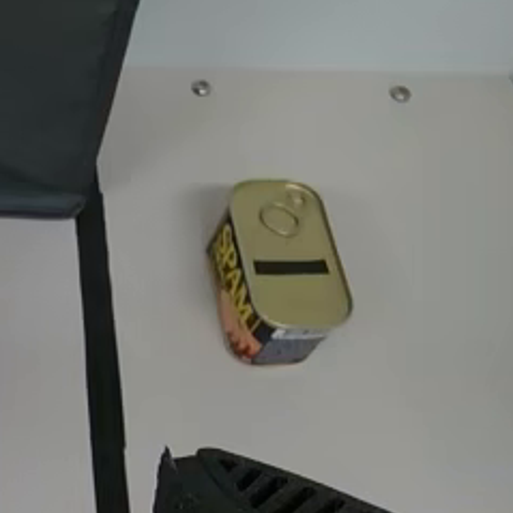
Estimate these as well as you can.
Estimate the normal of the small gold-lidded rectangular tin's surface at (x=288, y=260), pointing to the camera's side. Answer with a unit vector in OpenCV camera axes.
(0.32, -0.58, -0.75)

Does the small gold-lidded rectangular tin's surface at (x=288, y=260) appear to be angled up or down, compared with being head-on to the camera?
Up

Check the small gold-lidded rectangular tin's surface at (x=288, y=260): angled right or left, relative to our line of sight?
Right

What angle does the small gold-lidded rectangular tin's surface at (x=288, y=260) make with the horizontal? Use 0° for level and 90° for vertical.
1 degree

